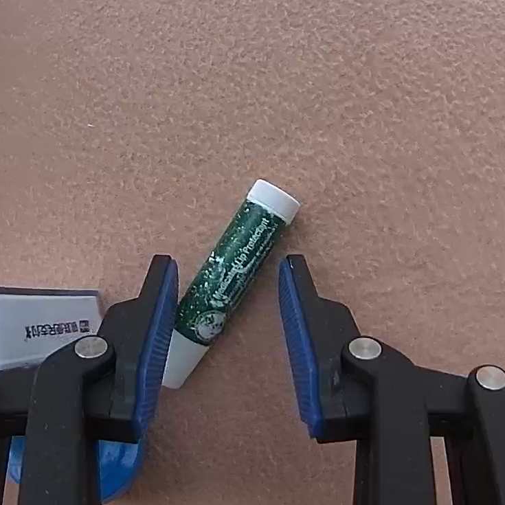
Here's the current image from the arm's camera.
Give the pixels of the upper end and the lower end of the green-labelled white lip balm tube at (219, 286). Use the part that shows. (273, 185) and (163, 384)
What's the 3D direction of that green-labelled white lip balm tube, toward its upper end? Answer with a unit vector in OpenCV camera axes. (0.47, -0.88, -0.05)
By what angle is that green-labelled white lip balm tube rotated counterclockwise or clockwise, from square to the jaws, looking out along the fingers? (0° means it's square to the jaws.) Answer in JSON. {"direction": "CW", "degrees": 30}
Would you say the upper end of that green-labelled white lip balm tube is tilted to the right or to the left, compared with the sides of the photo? Right.
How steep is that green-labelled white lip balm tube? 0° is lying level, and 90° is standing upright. 1°.
